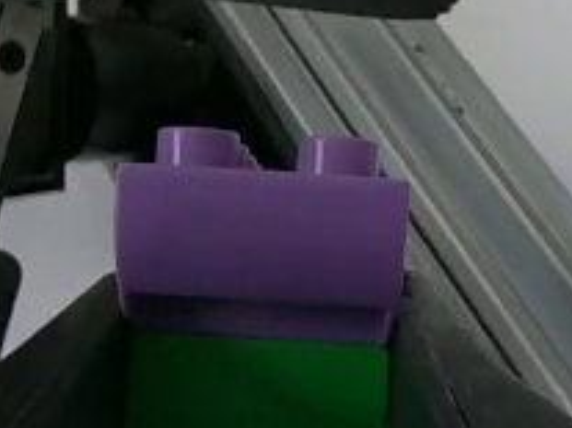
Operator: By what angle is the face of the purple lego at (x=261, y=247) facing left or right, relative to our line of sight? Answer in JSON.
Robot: {"direction": "left", "degrees": 4}
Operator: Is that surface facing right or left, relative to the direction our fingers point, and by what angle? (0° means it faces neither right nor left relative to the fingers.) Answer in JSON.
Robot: {"direction": "left", "degrees": 2}
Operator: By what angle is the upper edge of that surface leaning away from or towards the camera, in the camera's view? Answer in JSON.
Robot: {"direction": "towards", "degrees": 14}
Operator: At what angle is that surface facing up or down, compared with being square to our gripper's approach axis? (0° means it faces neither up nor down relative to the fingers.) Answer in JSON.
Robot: {"direction": "up", "degrees": 40}
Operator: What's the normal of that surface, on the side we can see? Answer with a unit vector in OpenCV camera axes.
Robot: (-0.05, 0.22, -0.97)
